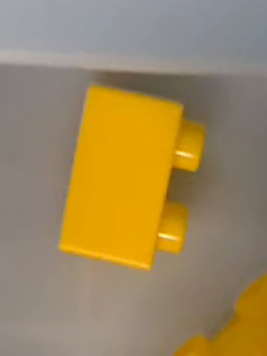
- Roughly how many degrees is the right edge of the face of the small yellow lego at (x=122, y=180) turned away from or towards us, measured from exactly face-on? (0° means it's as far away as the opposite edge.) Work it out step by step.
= Normal (right, down, forward): (-0.13, 0.15, -0.98)
Result: 8° towards
